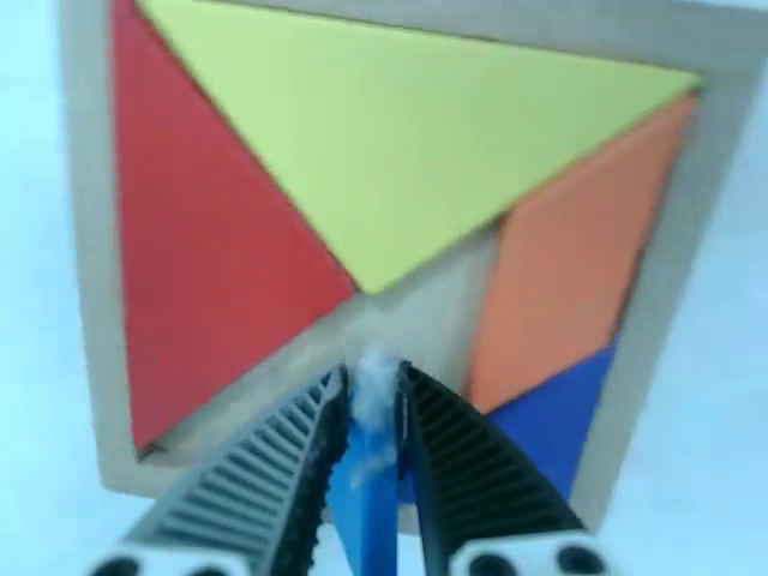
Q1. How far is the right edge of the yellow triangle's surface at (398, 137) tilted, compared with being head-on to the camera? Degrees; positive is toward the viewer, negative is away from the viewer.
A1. 4

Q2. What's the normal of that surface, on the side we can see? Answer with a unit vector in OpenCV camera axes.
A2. [-0.09, 0.32, -0.94]

